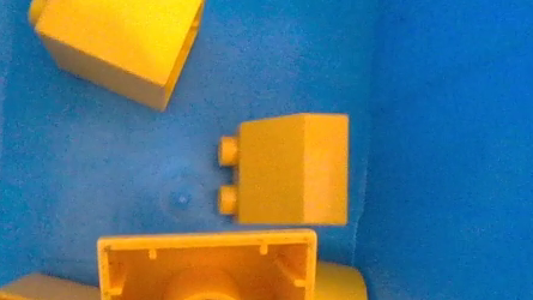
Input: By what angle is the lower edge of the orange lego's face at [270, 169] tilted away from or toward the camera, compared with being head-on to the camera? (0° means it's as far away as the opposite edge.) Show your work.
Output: Normal (right, down, forward): [-0.63, -0.13, -0.77]
Result: 7° toward the camera
